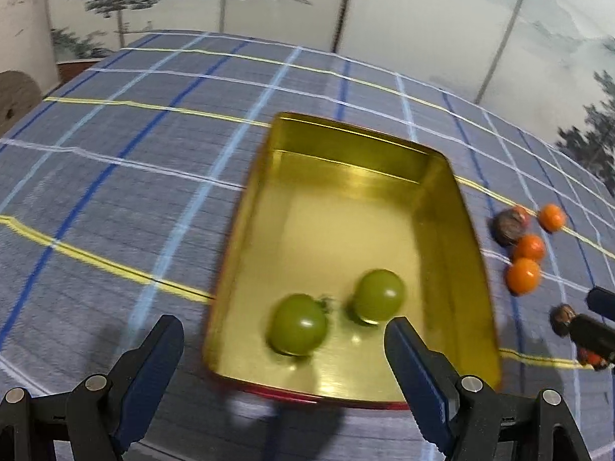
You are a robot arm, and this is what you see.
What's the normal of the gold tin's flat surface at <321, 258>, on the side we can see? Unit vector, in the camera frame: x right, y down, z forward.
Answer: x=0.20, y=-0.61, z=-0.77
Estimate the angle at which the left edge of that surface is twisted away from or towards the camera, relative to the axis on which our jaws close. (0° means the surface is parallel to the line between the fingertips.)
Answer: 7 degrees towards
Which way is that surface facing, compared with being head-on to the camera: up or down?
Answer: up
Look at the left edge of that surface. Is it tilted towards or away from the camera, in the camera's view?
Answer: towards
